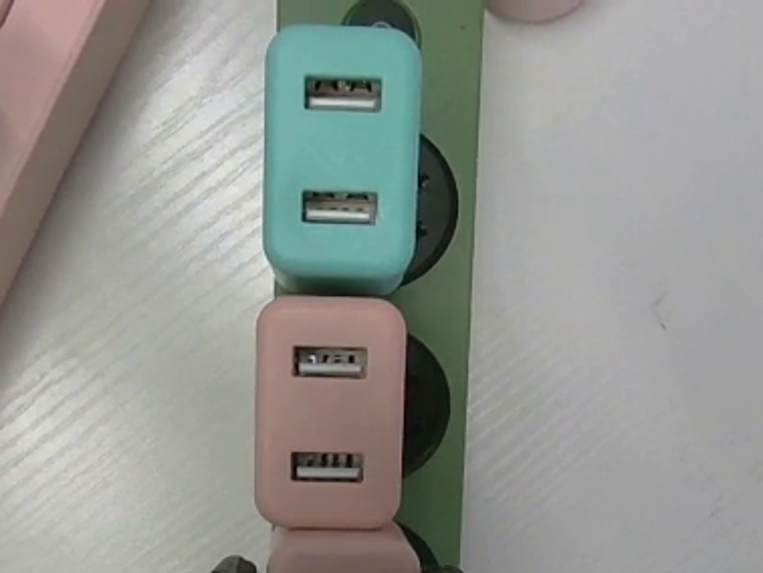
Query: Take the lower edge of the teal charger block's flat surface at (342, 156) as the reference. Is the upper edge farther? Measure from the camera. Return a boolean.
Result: True
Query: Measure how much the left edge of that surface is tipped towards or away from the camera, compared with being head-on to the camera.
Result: 1° towards.
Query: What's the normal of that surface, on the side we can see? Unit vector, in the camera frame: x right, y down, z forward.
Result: (0.07, -0.10, -0.99)
